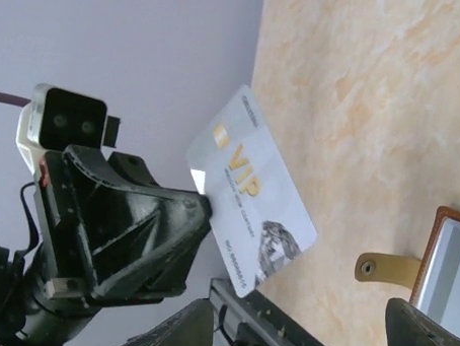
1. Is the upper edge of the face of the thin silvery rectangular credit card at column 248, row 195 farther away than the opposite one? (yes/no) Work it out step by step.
Normal (right, down, forward): x=-0.75, y=-0.16, z=-0.65
Result: Yes
